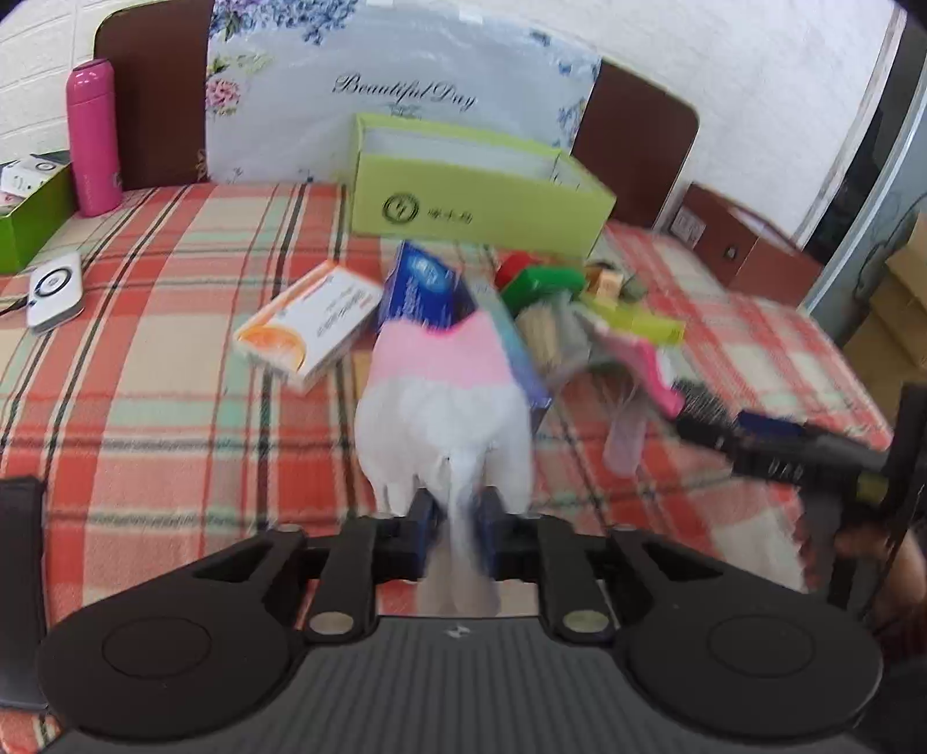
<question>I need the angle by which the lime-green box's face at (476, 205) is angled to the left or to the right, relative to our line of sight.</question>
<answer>15° right</answer>
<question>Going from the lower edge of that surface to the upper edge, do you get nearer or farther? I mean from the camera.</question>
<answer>nearer</answer>
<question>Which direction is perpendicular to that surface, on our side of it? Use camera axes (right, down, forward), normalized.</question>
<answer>(0.20, 0.77, -0.61)</answer>
